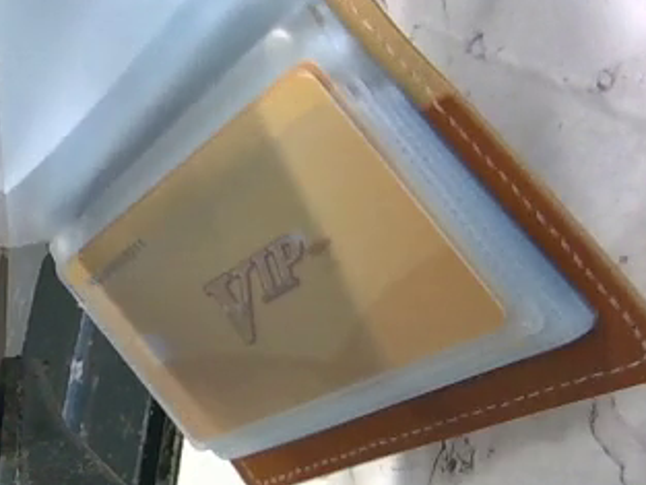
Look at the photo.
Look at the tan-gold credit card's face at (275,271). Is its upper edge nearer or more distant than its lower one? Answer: nearer
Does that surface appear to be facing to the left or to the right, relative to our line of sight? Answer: to the left
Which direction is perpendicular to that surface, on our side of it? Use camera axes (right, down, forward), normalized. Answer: (-0.21, 0.34, -0.92)
